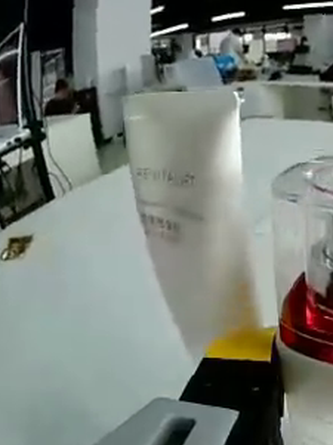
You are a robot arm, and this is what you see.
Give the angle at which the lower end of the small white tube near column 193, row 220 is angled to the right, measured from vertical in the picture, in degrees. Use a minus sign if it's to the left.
11
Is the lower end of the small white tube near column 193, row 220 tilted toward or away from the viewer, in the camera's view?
away from the viewer
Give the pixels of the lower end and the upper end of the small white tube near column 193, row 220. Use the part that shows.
column 227, row 348 and column 177, row 88
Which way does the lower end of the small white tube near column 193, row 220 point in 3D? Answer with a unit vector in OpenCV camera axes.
(0.21, 0.92, 0.33)
